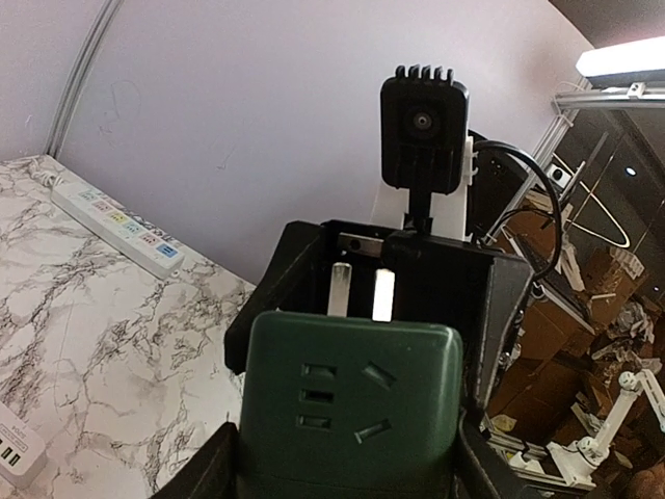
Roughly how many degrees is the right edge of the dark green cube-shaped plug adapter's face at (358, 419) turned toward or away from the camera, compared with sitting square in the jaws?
4° toward
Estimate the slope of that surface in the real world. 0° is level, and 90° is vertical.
61°
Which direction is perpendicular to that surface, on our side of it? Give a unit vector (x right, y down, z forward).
x=-0.10, y=-0.33, z=-0.94
